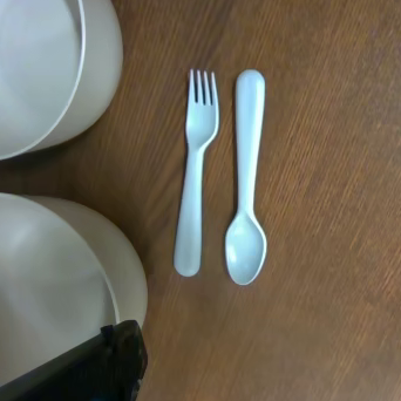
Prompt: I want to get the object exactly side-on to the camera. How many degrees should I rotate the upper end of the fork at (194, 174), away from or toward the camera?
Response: Turn it away from the camera by 8°.

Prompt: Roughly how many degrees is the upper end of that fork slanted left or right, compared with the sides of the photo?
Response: Right by 6°.

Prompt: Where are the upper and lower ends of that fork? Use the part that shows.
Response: (206, 71) and (184, 276)

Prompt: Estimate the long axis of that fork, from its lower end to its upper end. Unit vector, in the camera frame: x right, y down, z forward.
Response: [0.10, -0.98, -0.20]

